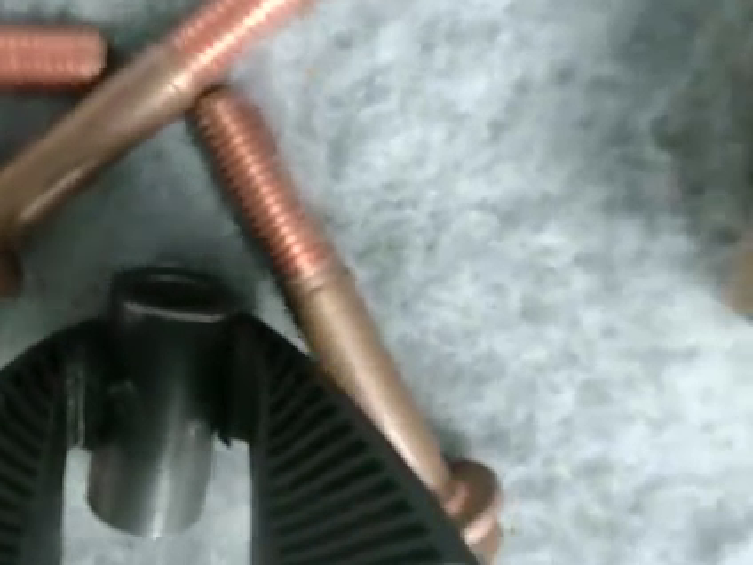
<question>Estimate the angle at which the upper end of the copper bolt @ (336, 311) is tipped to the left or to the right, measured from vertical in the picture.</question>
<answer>Left by 31°.</answer>
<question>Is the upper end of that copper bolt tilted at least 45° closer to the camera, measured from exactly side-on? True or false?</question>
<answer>False.</answer>
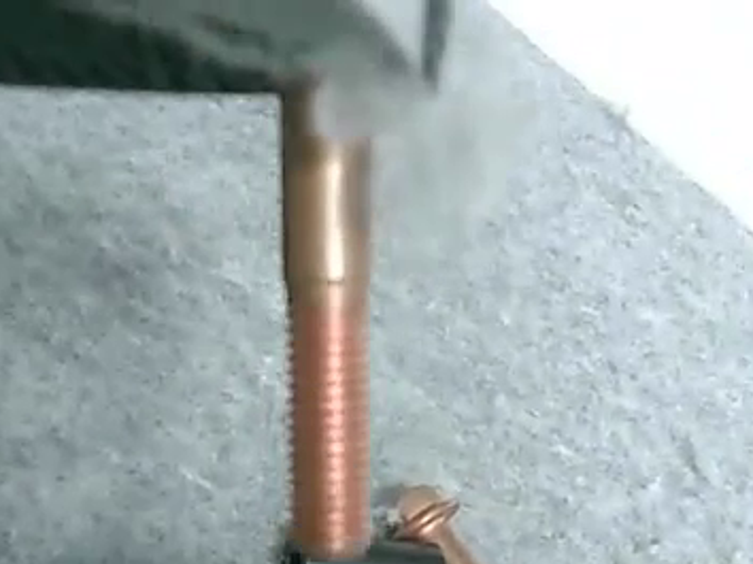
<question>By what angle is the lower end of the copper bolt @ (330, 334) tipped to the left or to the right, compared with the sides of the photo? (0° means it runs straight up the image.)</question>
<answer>0°.</answer>
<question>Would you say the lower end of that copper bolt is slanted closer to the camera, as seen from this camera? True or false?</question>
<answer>False.</answer>
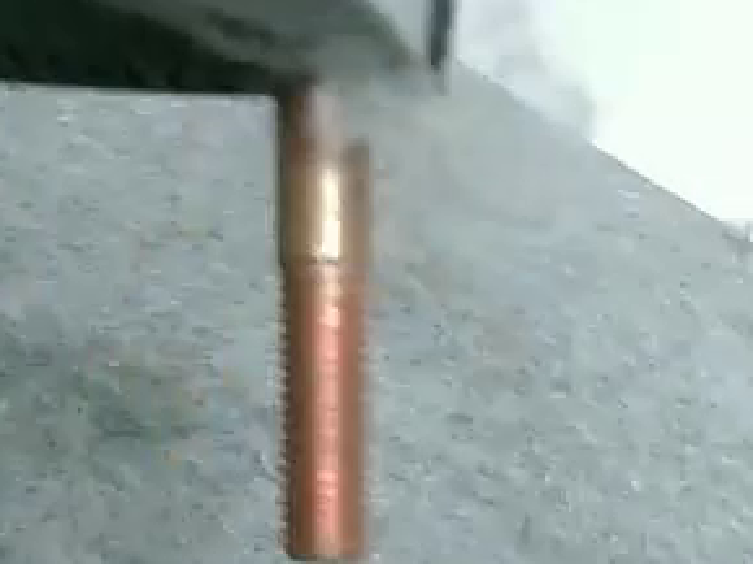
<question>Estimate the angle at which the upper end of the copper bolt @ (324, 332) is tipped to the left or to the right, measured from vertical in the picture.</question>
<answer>0°.</answer>
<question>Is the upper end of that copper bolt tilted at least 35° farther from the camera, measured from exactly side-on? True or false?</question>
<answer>False.</answer>
